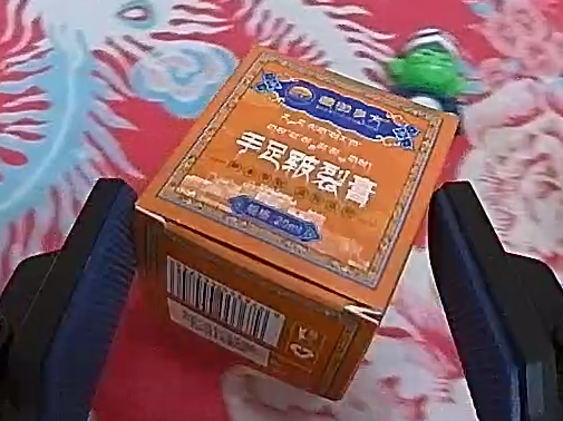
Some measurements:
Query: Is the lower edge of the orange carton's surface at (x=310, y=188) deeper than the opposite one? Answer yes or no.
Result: No.
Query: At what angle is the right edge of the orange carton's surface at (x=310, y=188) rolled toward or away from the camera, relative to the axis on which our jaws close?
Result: Away from the camera by 6°.
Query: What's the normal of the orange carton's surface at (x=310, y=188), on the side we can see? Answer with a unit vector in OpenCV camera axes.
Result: x=0.10, y=-0.51, z=-0.85
